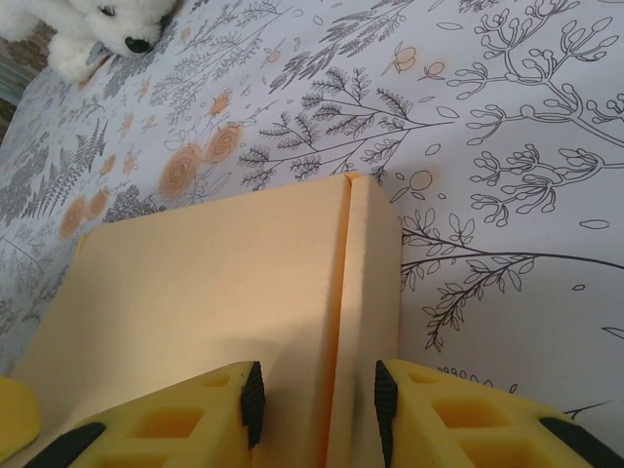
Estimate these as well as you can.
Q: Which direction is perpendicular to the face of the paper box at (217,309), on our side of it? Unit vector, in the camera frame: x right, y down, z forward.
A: [-0.50, -0.45, -0.74]
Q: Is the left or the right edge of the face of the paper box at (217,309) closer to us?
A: The right edge
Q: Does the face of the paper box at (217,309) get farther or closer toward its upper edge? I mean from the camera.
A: Farther
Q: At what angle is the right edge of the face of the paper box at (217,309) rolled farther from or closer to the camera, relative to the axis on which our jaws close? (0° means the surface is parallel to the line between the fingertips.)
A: Closer to the camera by 29 degrees
